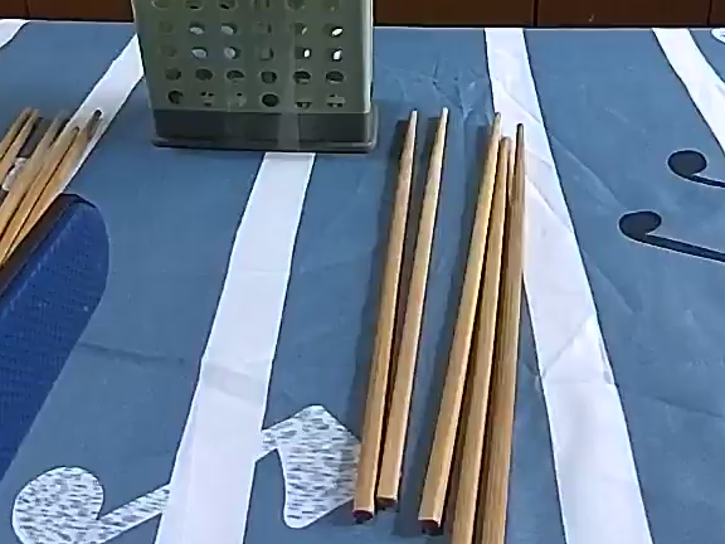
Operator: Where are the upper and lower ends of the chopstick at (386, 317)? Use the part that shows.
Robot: (411, 109) and (361, 522)
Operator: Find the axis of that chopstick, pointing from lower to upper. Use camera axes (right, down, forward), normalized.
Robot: x=0.11, y=-0.66, z=0.74
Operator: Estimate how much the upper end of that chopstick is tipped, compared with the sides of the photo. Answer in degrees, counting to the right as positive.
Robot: 7
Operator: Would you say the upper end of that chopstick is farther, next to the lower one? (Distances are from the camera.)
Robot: yes
